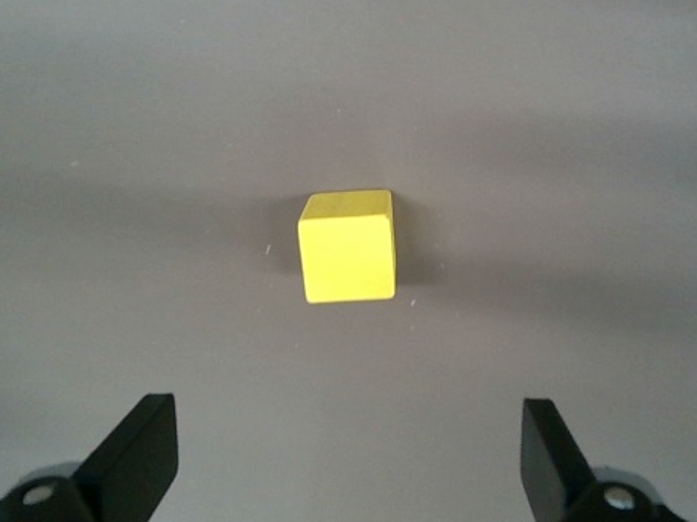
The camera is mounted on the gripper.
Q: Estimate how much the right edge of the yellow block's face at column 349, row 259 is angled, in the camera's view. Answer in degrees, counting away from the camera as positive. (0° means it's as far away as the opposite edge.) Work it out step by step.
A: Normal (right, down, forward): (-0.11, 0.37, -0.92)
Result: -7
